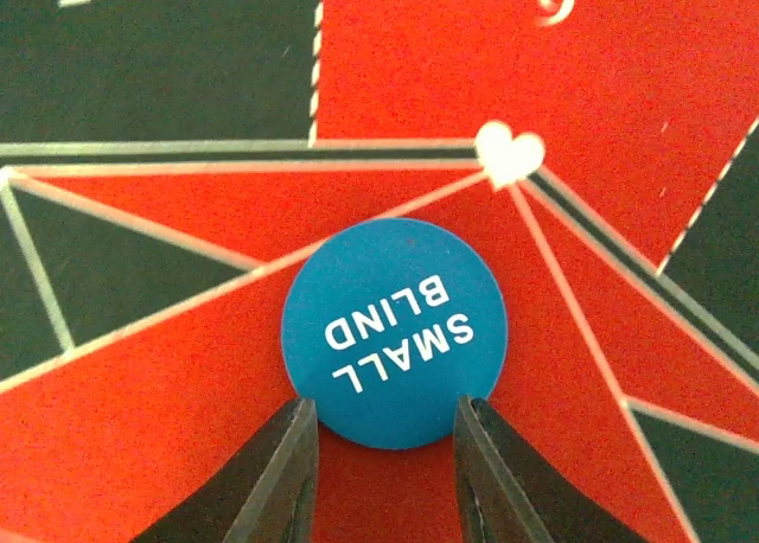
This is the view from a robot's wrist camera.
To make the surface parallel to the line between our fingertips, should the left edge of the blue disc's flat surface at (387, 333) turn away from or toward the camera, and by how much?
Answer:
Turn it 4° away from the camera
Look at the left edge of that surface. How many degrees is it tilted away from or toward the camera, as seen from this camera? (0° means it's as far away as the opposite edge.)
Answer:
5° toward the camera
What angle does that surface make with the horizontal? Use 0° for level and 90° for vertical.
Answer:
2°
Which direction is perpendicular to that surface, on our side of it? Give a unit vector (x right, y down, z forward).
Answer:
(0.06, -0.07, -1.00)
